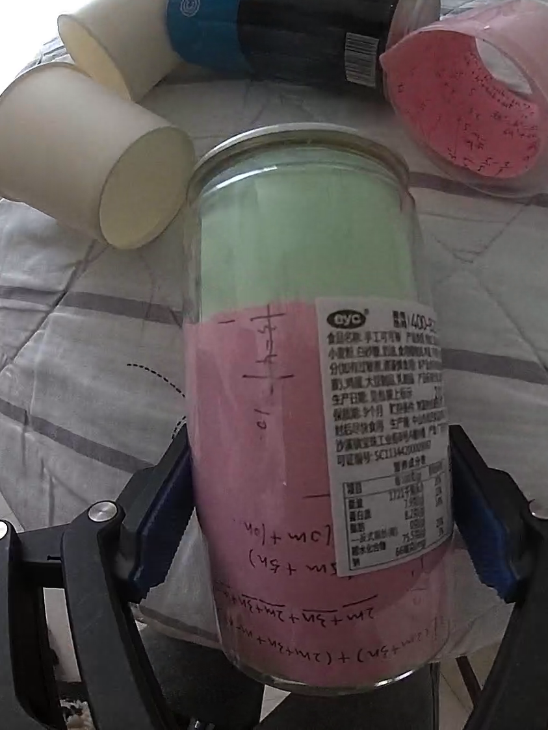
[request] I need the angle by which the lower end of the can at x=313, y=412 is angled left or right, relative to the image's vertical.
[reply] right by 3 deg
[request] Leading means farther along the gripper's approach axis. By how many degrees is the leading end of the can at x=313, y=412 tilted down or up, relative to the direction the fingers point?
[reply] up by 63 deg
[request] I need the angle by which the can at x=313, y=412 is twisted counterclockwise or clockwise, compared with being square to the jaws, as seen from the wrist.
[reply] counterclockwise by 3 deg
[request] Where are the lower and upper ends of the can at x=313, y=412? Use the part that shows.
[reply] x=329, y=694 and x=300, y=124
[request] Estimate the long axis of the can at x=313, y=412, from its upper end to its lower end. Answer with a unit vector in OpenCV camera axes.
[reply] x=0.03, y=0.99, z=-0.13
